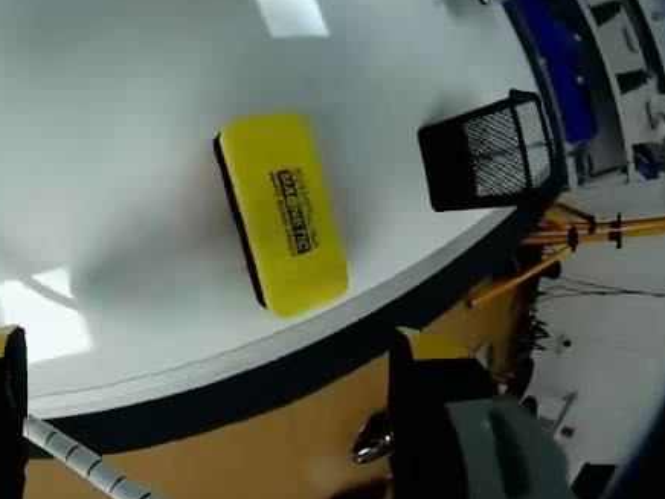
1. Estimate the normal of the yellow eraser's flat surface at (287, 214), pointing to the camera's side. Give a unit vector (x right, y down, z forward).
(0.50, 0.08, -0.86)
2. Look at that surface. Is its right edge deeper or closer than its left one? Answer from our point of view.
deeper
